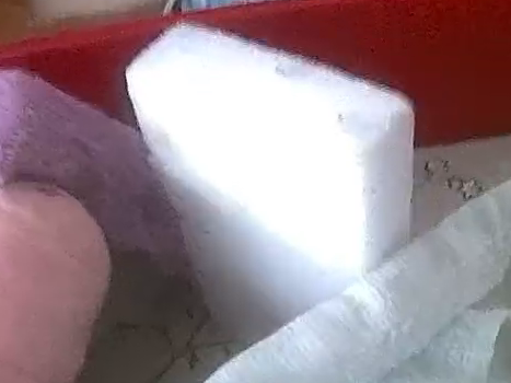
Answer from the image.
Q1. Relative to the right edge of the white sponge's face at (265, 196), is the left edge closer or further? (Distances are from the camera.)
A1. Further

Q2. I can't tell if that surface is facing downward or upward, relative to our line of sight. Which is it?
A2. Down

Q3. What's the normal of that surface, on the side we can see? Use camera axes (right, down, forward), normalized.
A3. x=-0.56, y=0.59, z=-0.58

